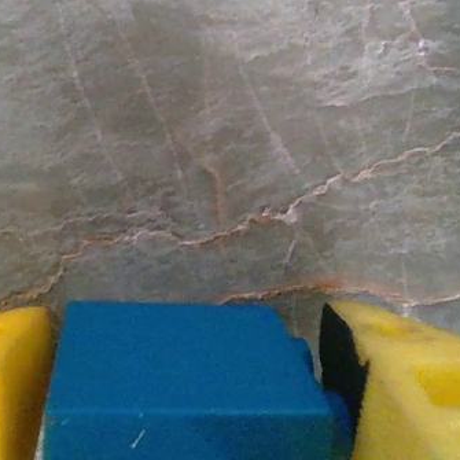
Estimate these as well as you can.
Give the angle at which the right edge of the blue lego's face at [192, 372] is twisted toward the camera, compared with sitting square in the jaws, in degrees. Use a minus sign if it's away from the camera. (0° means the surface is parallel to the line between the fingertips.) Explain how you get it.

Normal (right, down, forward): x=0.10, y=-0.90, z=-0.42
Line between the fingertips: x=1.00, y=-0.02, z=0.07
Result: -5

